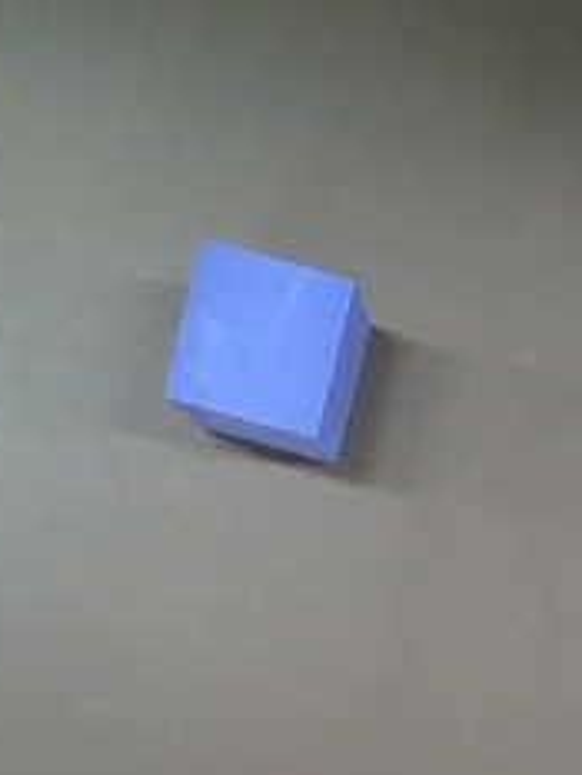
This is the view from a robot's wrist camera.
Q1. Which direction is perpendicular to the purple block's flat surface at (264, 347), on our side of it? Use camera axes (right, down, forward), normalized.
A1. [-0.15, -0.18, -0.97]

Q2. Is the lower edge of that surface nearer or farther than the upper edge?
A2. Nearer.

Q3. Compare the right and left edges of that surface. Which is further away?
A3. Left.

